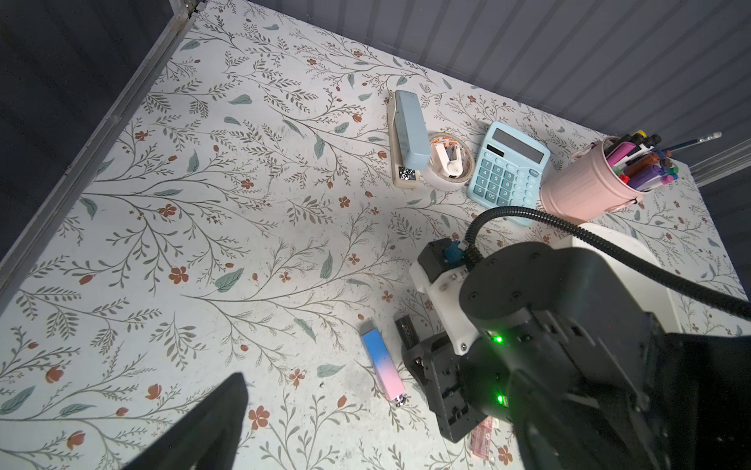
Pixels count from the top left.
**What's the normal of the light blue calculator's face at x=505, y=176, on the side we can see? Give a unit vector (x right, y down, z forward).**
x=0.20, y=-0.27, z=-0.94

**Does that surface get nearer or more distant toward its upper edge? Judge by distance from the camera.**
More distant

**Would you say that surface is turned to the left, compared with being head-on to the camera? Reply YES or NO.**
NO

